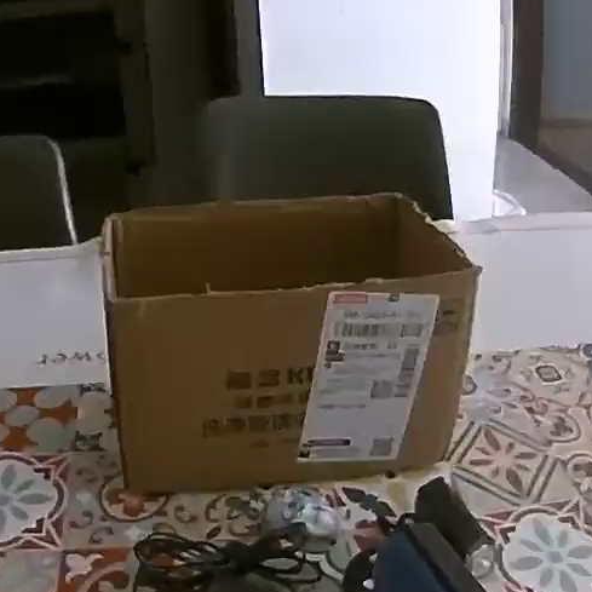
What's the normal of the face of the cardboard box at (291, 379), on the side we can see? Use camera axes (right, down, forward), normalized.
[0.22, 0.45, -0.87]
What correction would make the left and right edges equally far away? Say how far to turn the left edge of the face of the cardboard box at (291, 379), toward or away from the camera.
Turn it away from the camera by 14°
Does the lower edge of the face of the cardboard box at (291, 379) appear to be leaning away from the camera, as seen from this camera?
Yes
